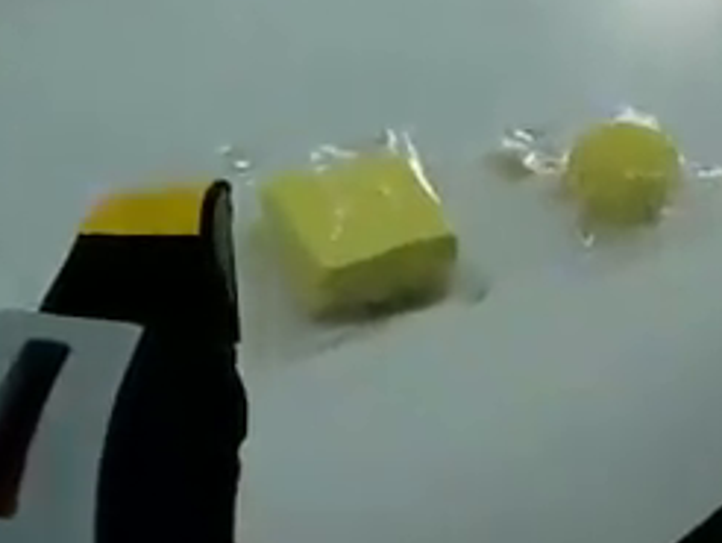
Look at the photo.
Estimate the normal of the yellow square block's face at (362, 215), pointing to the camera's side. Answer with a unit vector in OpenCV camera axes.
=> x=0.10, y=-0.62, z=-0.78
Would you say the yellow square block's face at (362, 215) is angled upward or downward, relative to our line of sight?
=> Upward.
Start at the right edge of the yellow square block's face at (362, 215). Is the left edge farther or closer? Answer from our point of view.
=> Closer.
